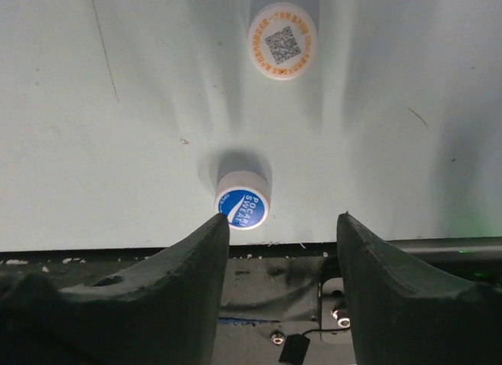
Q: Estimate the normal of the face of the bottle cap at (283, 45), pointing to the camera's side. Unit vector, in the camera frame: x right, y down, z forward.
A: [-0.13, 0.45, -0.88]
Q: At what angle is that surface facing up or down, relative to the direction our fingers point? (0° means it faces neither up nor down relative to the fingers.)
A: 24 deg up
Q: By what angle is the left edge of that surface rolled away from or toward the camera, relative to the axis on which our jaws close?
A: 2 deg away
